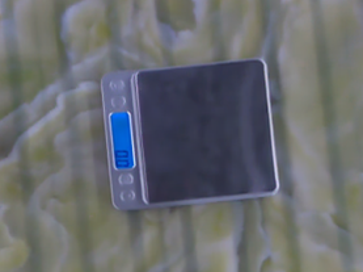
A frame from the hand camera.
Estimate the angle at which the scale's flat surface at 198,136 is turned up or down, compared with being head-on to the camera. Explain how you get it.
Normal (right, down, forward): x=0.09, y=-0.15, z=-0.98
Result: 9 deg up
